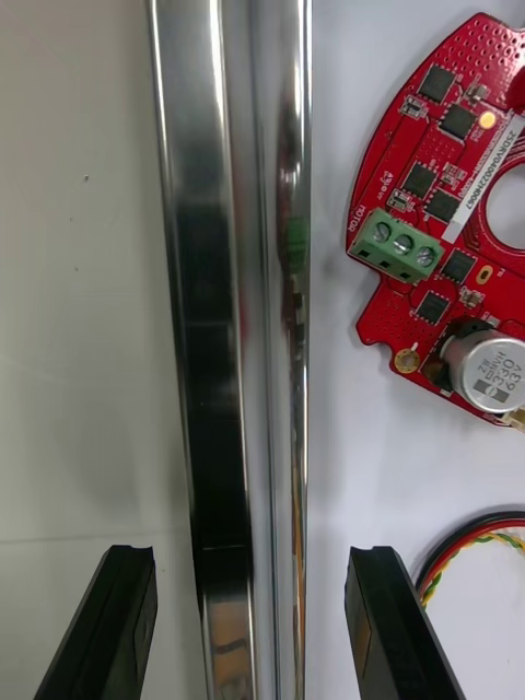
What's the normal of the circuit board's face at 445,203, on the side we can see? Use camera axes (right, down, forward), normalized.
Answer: (-0.09, 0.22, -0.97)
